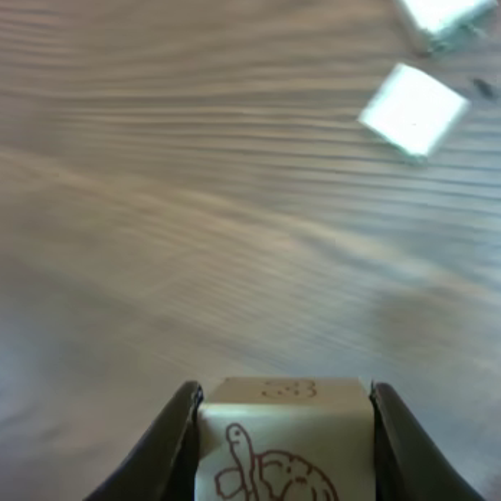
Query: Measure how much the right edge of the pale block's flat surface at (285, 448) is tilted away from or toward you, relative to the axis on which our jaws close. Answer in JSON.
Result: {"direction": "toward", "degrees": 2}
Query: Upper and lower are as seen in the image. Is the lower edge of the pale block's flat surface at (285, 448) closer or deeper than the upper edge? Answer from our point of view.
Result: Deeper.
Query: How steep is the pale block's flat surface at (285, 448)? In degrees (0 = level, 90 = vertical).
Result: 19°.
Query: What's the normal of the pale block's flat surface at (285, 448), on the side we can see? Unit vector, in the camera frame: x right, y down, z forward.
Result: x=-0.11, y=0.12, z=-0.99
